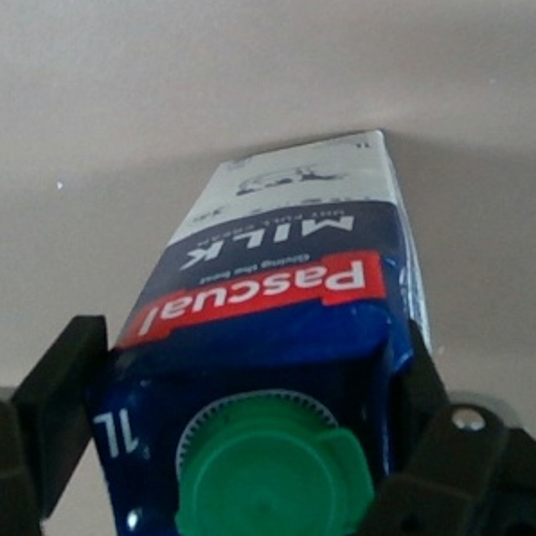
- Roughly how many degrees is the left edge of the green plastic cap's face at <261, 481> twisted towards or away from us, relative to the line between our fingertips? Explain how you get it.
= Normal (right, down, forward): (-0.08, 0.24, -0.97)
Line between the fingertips: (1.00, -0.02, -0.03)
Result: away by 3 deg
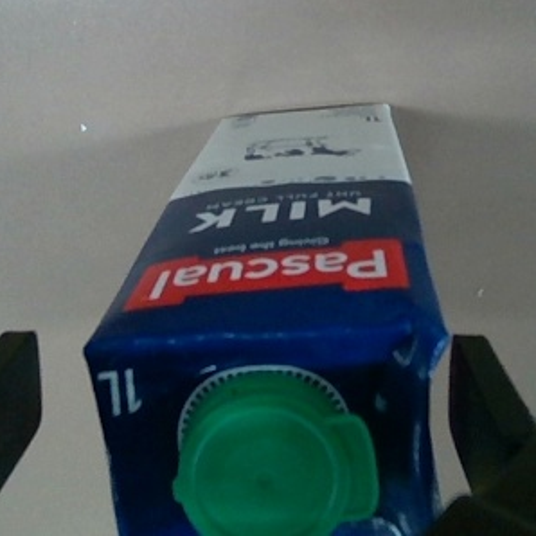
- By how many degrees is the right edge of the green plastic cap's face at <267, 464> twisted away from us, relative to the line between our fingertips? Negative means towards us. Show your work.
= Normal (right, down, forward): (-0.08, 0.37, -0.93)
Line between the fingertips: (1.00, -0.01, -0.04)
Result: -3
